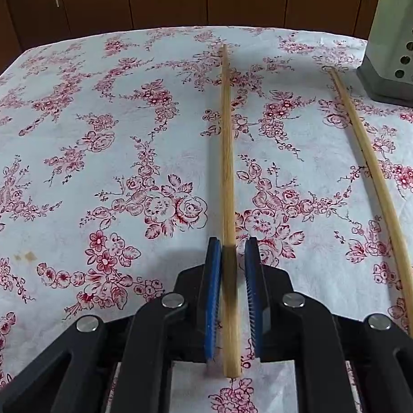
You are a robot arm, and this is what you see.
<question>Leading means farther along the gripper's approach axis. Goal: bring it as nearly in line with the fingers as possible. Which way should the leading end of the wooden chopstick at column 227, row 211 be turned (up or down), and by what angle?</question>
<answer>Turn it 35 degrees down.</answer>
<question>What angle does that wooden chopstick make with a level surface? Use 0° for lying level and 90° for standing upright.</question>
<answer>2 degrees.</answer>
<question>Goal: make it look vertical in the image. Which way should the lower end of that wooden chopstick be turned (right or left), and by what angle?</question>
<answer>Turn it 1 degree left.</answer>
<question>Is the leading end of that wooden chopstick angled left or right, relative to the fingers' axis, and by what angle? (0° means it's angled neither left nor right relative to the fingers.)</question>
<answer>2 degrees left.</answer>
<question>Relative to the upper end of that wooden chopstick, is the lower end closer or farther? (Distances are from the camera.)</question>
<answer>Closer.</answer>
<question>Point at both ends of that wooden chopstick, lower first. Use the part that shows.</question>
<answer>column 232, row 377 and column 225, row 44</answer>
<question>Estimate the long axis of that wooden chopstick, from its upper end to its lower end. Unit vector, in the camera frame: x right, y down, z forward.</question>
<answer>[-0.03, 0.83, -0.56]</answer>
